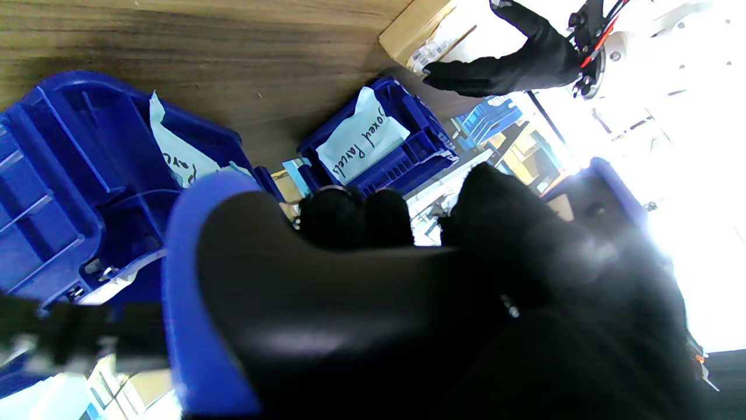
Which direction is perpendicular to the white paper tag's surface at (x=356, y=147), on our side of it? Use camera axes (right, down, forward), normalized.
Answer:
(-0.35, 0.30, -0.89)
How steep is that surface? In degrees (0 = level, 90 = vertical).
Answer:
81°
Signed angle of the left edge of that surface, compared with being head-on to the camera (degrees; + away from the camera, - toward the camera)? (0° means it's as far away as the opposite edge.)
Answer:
23
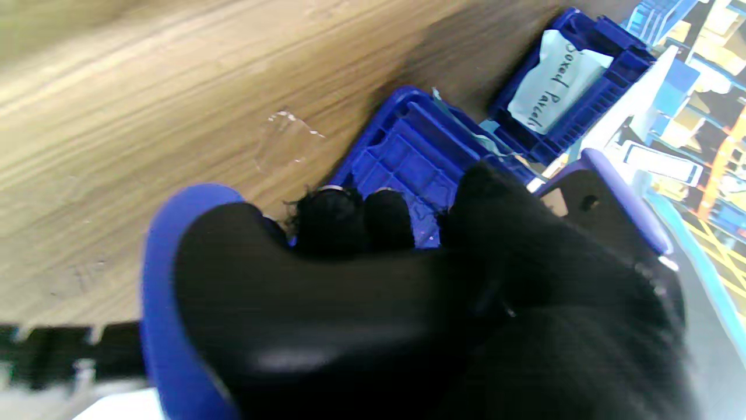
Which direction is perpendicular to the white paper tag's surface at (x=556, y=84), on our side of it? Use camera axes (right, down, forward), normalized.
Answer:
(-0.56, 0.46, -0.69)
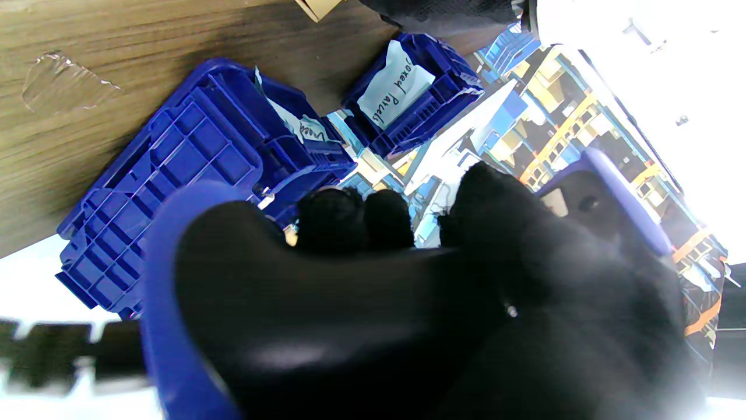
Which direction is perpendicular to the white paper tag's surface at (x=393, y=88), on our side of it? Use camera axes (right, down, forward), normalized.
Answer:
(-0.37, 0.48, -0.80)
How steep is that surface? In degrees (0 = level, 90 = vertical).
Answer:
80°
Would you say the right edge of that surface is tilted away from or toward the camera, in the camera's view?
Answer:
toward
